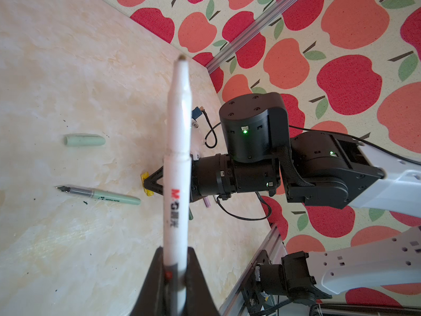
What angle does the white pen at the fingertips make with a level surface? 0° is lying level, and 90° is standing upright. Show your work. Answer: Ends: lower column 172, row 315; upper column 180, row 54
Axis, upper to lower (right, down, forward): [-0.08, 0.97, 0.24]
Up: [0.80, -0.38, -0.46]
Result: 32°
